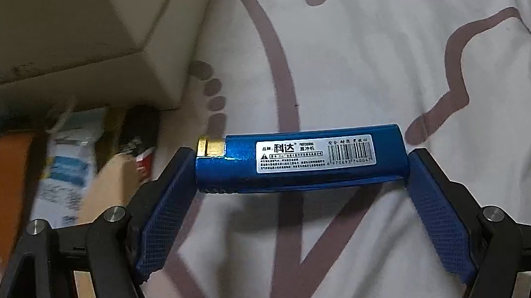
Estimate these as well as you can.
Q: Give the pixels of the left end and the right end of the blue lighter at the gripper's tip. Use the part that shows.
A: (195, 166) and (406, 150)
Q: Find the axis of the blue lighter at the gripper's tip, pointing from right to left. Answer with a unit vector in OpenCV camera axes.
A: x=-1.00, y=0.06, z=0.07
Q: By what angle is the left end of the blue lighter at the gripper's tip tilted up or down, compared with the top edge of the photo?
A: 4° down
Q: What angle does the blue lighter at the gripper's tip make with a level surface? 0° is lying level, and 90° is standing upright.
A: 10°
